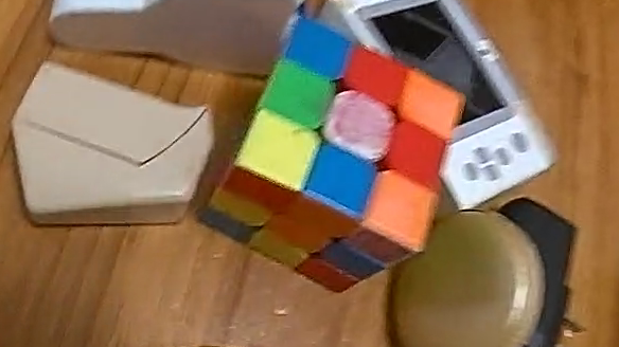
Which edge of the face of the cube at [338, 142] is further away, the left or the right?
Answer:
right
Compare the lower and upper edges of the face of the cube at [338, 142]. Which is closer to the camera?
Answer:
lower
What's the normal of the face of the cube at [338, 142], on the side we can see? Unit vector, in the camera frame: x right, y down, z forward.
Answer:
[0.32, -0.35, -0.88]
